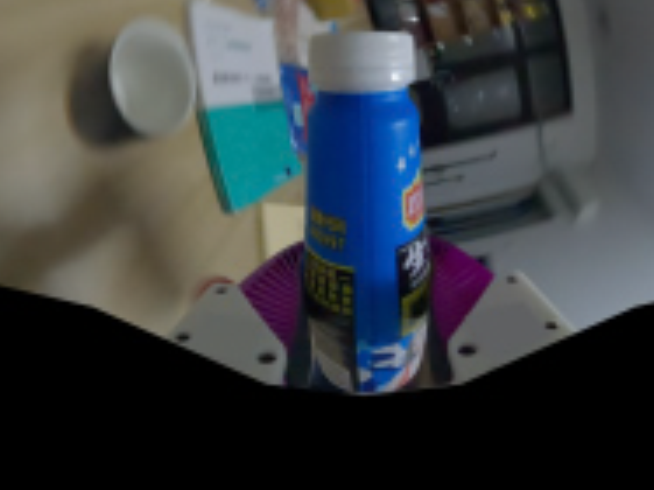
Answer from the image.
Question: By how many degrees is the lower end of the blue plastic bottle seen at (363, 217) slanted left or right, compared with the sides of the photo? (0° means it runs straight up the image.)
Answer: right by 3°

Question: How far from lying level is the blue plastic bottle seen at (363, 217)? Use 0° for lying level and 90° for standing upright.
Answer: 9°

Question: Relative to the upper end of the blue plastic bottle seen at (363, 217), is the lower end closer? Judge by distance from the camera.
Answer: no

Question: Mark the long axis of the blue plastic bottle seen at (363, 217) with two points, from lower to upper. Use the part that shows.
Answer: (374, 391) and (354, 34)

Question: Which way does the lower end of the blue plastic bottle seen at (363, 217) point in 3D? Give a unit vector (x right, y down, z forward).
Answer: [0.08, 0.90, 0.44]

